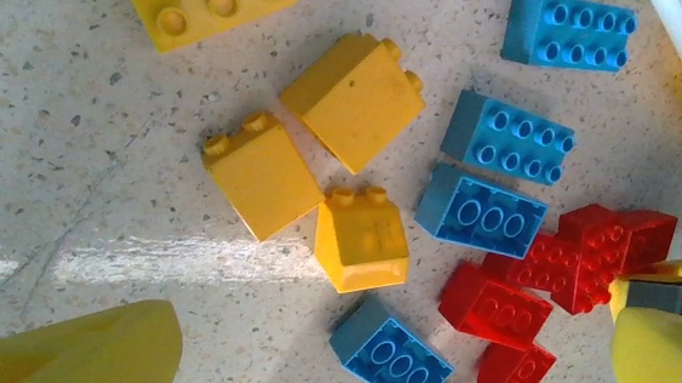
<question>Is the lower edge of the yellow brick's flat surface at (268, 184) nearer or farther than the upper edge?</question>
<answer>farther</answer>
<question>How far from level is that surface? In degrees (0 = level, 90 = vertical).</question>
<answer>1 degree</answer>
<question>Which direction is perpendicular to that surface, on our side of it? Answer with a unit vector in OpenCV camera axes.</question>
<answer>x=0.36, y=0.37, z=-0.86</answer>
